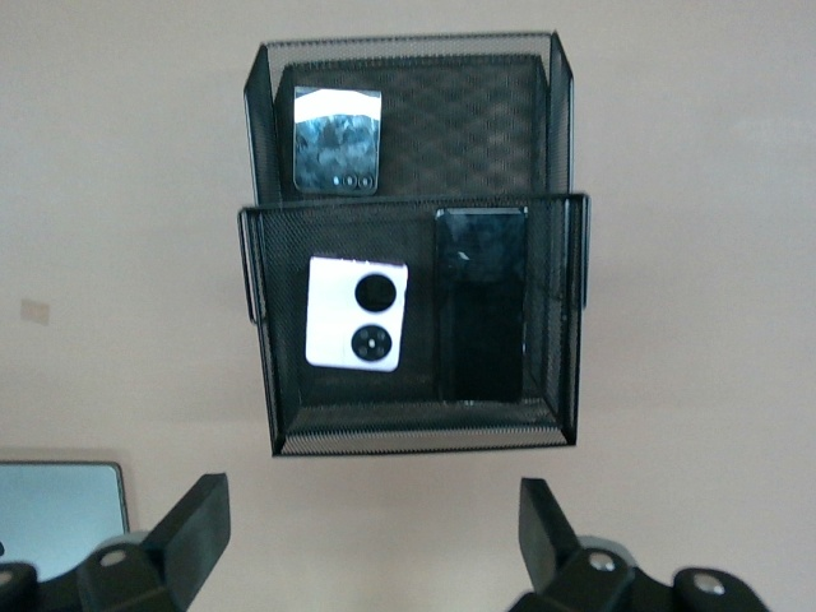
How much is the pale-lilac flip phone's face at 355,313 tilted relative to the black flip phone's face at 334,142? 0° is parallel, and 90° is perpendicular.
2°
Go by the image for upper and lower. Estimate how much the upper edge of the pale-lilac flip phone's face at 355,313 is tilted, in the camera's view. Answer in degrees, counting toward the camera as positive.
11
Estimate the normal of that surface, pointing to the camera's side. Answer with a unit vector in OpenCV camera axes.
x=0.01, y=0.18, z=-0.98
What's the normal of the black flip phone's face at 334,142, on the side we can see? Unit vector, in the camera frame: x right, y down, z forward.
x=-0.02, y=0.21, z=-0.98
